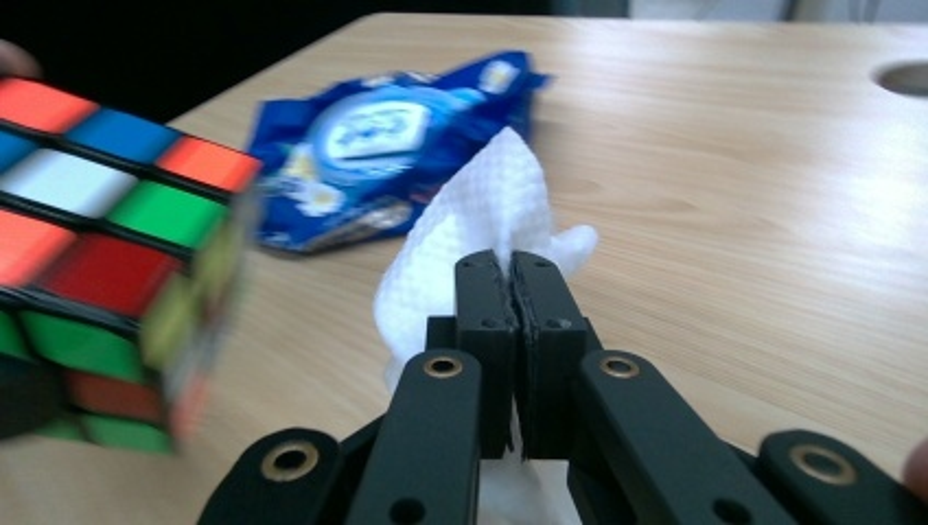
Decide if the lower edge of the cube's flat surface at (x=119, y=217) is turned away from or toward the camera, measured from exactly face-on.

Toward.

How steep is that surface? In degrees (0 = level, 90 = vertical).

33°.

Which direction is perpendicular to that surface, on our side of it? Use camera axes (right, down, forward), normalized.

(0.38, -0.66, -0.65)

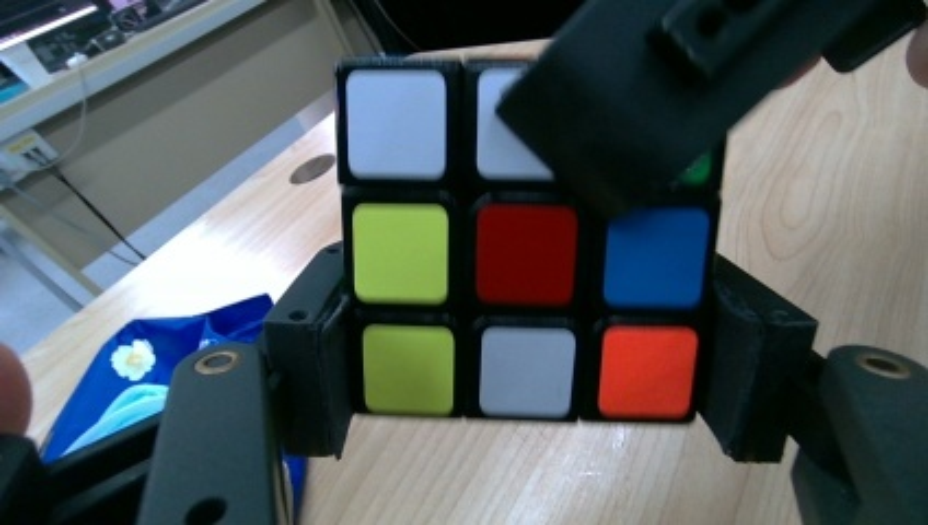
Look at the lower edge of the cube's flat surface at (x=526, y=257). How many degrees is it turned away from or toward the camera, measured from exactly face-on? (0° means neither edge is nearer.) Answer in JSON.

{"direction": "away", "degrees": 17}

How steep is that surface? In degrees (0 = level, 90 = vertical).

65°.

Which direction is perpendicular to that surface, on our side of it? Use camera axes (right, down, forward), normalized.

(-0.09, 0.30, -0.95)

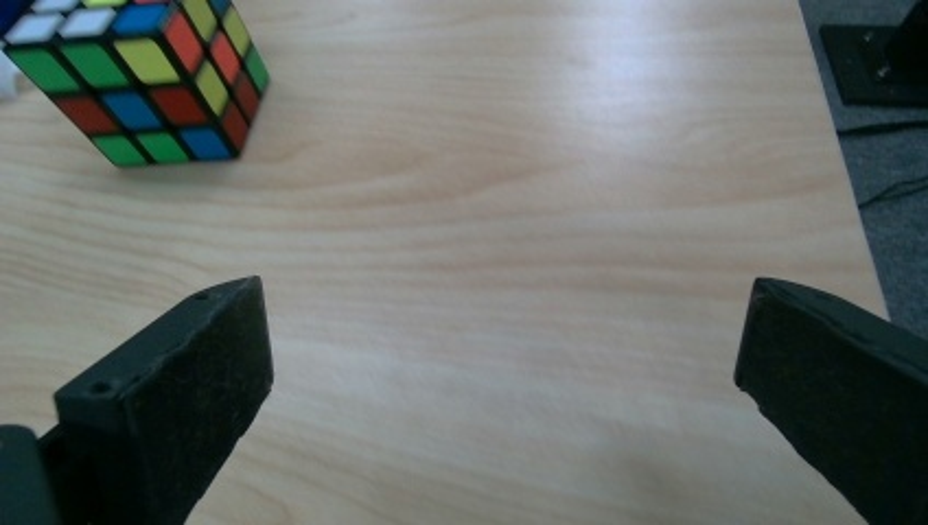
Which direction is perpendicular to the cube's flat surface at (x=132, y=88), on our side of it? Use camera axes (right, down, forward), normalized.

(0.01, 0.83, -0.55)

